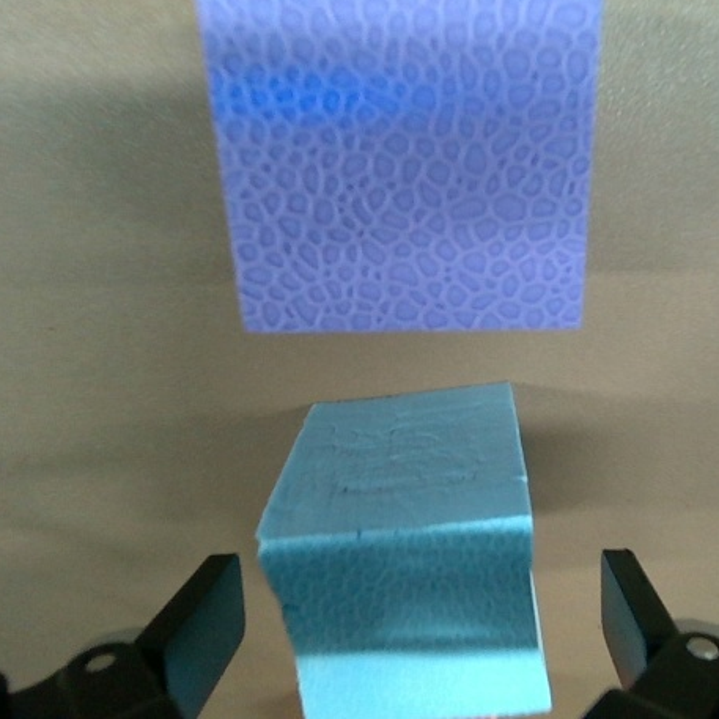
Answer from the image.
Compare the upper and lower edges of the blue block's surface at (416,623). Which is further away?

lower

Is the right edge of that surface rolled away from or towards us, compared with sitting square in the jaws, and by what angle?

0°

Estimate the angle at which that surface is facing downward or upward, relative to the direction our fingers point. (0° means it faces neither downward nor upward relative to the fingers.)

down by 12°

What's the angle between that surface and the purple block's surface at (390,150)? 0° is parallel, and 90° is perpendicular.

4°

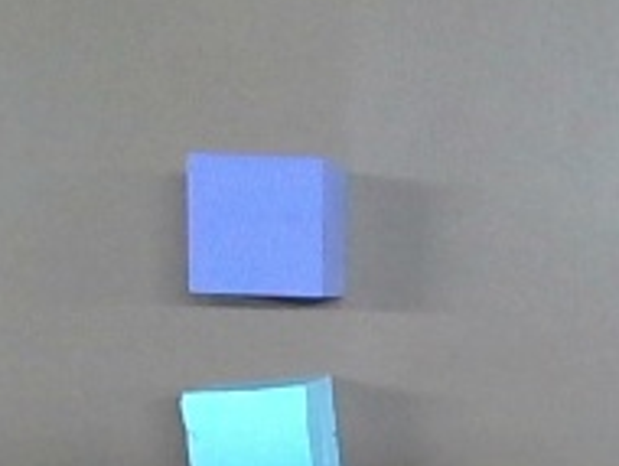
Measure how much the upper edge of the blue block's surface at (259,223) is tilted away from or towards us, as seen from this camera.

away by 1°

